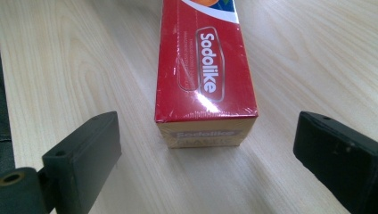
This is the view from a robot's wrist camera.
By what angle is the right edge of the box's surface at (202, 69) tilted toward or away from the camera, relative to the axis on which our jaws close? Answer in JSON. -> {"direction": "toward", "degrees": 3}
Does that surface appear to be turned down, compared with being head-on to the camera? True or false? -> false
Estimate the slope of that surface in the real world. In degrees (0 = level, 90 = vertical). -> 2 degrees
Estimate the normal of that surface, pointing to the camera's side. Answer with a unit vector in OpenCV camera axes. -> [-0.05, -0.43, -0.90]
